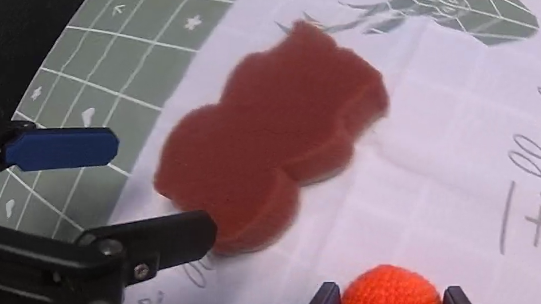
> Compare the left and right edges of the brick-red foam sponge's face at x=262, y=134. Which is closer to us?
right
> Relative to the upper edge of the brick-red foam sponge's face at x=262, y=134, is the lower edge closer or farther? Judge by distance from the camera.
closer
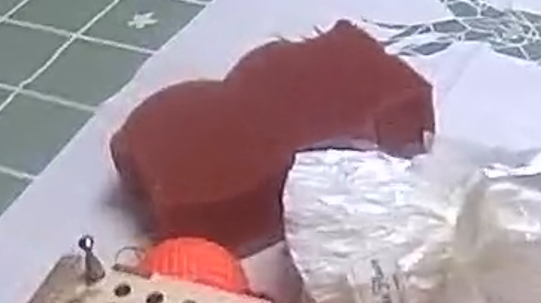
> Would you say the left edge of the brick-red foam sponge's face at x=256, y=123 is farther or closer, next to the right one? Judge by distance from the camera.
farther
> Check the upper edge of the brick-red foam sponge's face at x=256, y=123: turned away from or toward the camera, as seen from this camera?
away
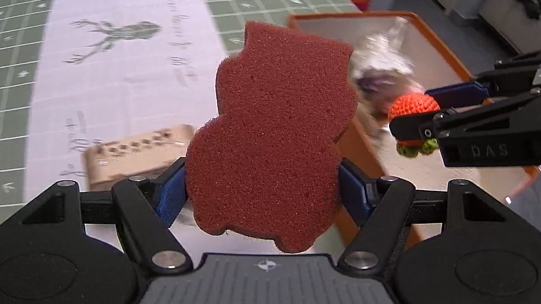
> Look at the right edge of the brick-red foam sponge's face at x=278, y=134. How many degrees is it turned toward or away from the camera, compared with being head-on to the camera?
6 degrees away
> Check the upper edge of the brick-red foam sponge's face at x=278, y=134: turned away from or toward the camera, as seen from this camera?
away
